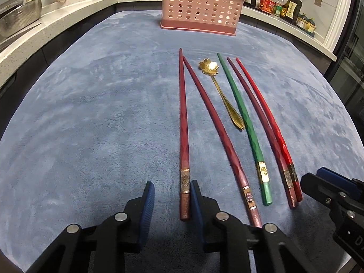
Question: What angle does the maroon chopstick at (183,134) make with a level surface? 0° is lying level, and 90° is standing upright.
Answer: 0°.

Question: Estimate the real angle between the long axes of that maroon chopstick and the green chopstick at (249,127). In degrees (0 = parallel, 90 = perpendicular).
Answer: 2°.

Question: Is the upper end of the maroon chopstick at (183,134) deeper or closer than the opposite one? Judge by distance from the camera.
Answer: Deeper.

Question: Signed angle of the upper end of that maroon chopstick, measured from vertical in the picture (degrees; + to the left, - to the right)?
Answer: 2

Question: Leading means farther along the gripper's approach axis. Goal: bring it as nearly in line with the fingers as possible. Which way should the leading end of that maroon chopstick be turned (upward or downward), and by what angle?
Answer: Turn it 43° downward.

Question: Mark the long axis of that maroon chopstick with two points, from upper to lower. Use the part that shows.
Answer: (180,48) and (185,220)

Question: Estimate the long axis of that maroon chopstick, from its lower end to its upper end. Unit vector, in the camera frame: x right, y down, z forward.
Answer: (-0.01, -0.83, 0.56)

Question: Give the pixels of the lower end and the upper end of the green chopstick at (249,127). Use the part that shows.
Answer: (269,205) and (217,53)

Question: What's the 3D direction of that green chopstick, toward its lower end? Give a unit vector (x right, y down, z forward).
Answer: (0.04, 0.82, -0.57)

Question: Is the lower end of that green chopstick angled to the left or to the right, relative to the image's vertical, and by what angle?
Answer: 19° to the right.

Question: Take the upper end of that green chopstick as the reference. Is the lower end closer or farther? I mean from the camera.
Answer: Closer.

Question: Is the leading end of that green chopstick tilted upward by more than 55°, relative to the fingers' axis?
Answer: Nope.

